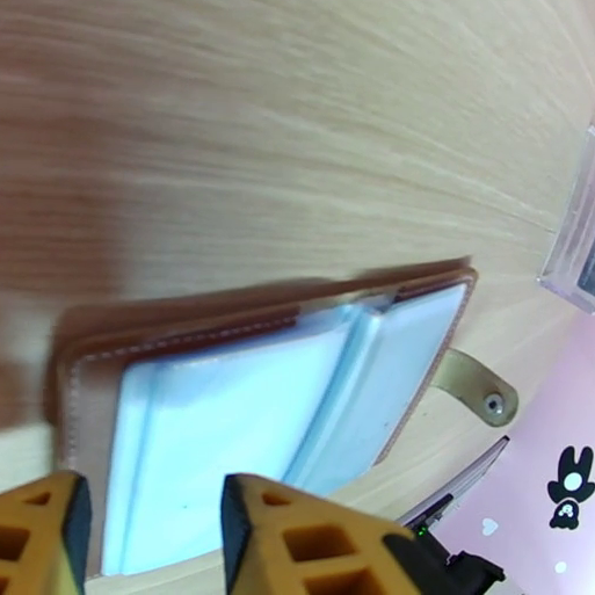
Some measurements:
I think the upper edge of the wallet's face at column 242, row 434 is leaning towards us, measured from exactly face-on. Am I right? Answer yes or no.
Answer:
yes
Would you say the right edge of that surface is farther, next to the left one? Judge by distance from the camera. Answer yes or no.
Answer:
yes
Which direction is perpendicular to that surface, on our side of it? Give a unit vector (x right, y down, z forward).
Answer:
x=0.61, y=0.49, z=-0.62
